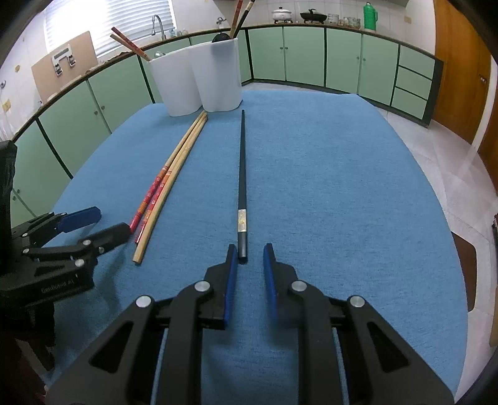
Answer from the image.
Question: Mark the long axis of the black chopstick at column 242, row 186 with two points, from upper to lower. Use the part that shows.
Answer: column 243, row 109 and column 242, row 263

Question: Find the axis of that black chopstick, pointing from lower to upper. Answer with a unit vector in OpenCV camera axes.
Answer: (-0.02, -0.76, 0.65)

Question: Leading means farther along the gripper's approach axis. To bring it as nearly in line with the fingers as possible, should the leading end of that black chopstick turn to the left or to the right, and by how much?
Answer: Turn it 2 deg right

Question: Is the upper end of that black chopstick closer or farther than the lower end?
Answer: Farther

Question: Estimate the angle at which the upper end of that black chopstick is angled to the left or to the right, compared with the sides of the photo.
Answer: 0 deg

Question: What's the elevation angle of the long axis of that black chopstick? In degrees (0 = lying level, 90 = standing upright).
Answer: 0 deg

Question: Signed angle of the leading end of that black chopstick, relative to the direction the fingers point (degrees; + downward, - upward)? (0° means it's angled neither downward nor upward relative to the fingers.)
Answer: -35

